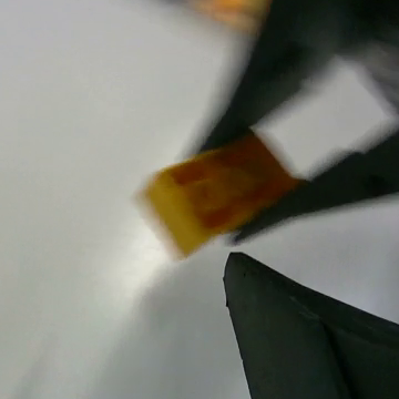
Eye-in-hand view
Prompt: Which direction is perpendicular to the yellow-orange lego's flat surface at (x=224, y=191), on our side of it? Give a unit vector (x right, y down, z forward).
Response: x=0.46, y=-0.43, z=-0.78

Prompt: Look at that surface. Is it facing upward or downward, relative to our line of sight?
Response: up

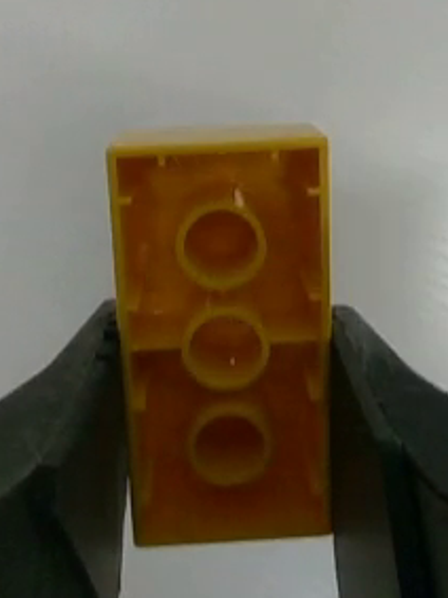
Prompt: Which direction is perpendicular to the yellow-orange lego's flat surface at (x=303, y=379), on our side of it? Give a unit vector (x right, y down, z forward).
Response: x=0.00, y=0.28, z=-0.96

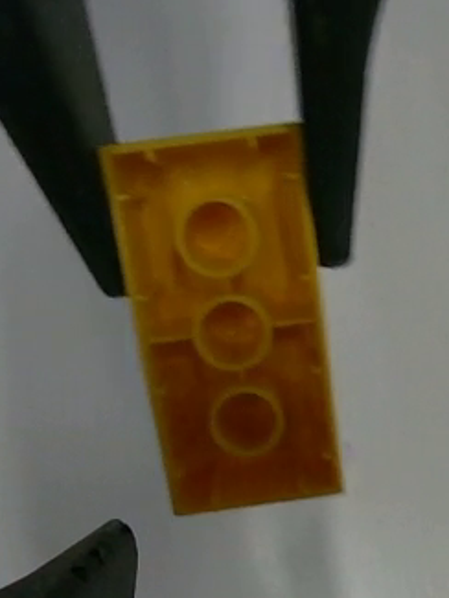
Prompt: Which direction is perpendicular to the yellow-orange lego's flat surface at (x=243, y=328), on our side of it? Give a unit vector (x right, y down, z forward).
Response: x=-0.04, y=0.08, z=-1.00

